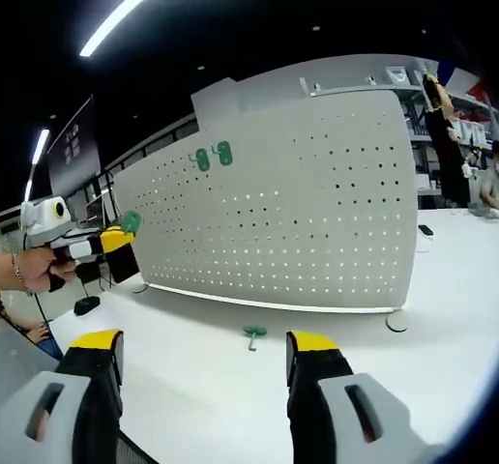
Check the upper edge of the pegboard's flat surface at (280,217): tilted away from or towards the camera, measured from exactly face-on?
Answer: Towards
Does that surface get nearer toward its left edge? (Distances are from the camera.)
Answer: No
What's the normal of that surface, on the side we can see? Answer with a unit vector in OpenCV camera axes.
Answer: x=-0.39, y=0.30, z=-0.87
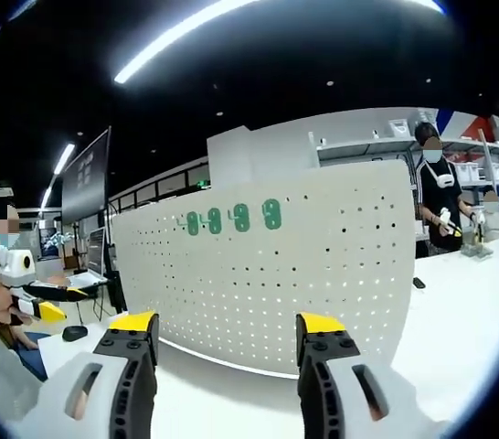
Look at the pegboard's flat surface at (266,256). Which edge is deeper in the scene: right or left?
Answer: Left
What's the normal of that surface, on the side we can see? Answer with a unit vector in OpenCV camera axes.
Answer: x=-0.40, y=0.03, z=-0.92
